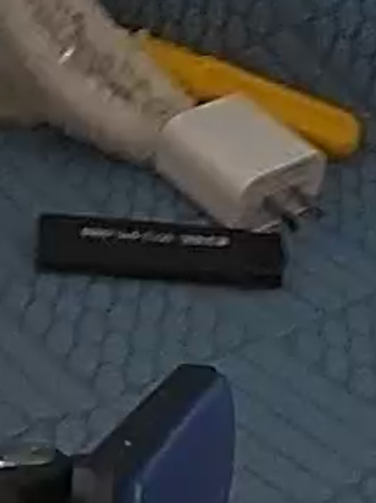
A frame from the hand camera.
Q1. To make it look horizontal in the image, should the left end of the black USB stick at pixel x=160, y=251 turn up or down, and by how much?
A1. turn it down by 5°

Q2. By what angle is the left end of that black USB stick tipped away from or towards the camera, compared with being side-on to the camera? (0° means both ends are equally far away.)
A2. towards by 6°

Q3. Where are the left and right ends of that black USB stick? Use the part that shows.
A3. x=36, y=239 and x=285, y=261

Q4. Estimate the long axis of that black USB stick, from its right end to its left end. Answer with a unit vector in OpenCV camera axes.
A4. [-0.99, -0.08, -0.13]

